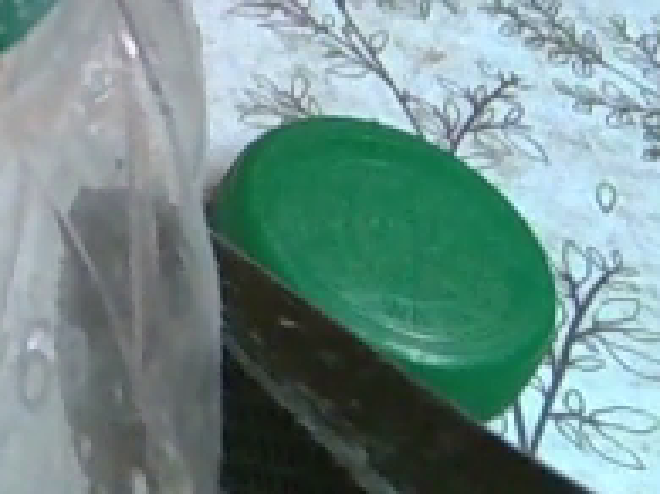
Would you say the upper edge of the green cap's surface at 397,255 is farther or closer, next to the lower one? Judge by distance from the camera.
Farther
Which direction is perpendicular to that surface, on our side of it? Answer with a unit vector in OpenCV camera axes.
[0.33, -0.55, -0.77]
